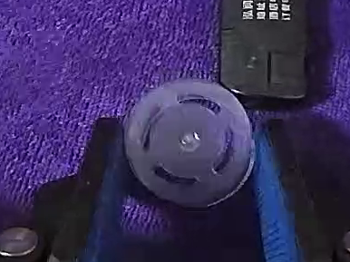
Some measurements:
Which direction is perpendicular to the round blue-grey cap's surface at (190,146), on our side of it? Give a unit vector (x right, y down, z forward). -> [-0.09, -0.17, -0.98]
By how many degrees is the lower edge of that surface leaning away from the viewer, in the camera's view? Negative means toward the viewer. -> -8
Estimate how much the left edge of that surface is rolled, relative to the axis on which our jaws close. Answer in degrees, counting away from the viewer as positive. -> 4
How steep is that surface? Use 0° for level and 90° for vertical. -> 2 deg
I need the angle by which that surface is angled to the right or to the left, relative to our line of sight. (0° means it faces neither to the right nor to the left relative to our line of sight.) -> left by 4 deg
